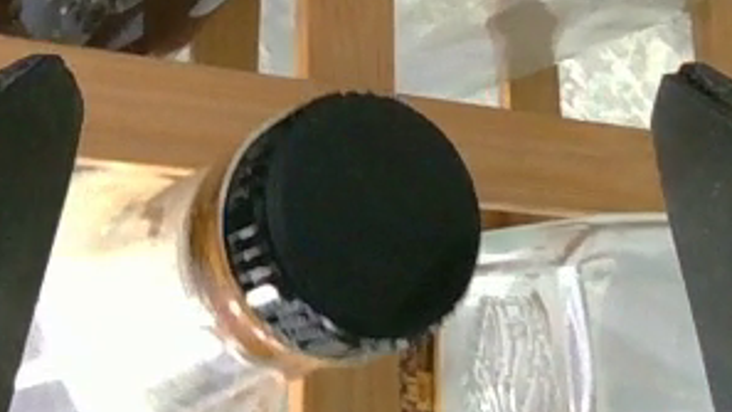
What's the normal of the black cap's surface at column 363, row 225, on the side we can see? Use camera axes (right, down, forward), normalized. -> x=0.45, y=-0.22, z=-0.87
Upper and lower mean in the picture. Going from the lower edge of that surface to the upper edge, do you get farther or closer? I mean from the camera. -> farther
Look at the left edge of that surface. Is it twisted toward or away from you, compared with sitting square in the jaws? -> toward
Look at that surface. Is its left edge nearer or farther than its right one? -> nearer
